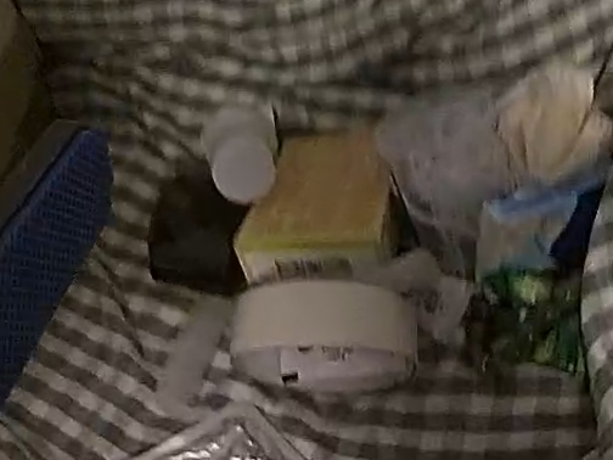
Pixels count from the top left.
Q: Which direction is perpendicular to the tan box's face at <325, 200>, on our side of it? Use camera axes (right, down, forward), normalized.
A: (-0.25, -0.77, -0.59)
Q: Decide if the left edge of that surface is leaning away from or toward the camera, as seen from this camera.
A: away from the camera
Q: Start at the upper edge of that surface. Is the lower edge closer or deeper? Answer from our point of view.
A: closer
